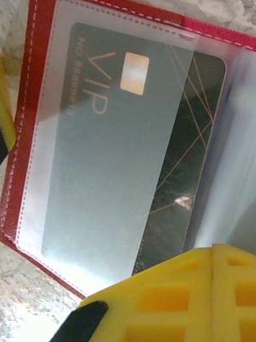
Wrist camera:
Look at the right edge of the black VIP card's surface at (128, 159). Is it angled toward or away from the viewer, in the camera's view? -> Toward the viewer
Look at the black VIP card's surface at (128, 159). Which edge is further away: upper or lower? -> The lower edge
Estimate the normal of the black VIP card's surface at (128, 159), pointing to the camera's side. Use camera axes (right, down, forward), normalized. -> [-0.61, 0.24, -0.76]
